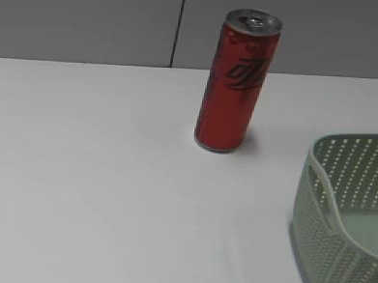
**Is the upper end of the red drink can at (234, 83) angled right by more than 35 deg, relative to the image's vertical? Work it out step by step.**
Ends: upper (256, 10); lower (215, 150)
Result: no

